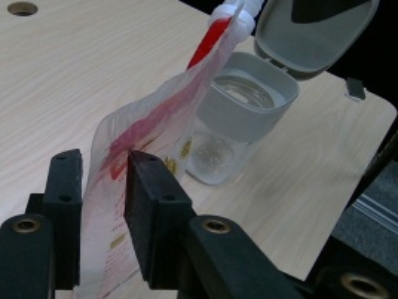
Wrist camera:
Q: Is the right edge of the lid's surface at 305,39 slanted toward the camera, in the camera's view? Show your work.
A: Normal (right, down, forward): x=-0.51, y=0.31, z=-0.80
Result: yes
